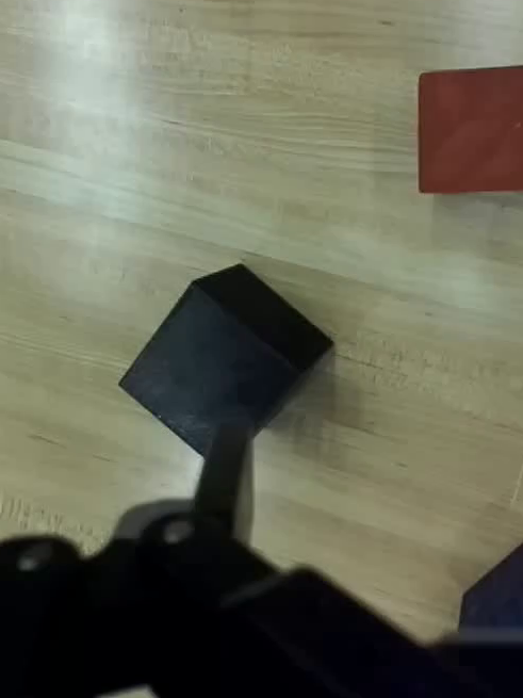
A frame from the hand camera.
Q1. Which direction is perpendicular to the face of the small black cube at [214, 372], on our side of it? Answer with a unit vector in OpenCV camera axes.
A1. x=-0.32, y=0.22, z=-0.92

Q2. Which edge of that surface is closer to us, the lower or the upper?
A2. upper

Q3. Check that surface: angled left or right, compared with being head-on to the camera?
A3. left

